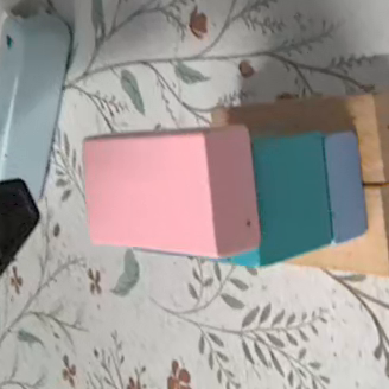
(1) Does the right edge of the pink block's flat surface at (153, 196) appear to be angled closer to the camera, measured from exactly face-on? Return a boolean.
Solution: True
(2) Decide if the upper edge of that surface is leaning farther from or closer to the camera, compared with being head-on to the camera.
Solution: Closer to the camera.
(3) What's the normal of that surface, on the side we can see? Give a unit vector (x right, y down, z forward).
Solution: (-0.78, 0.16, -0.61)
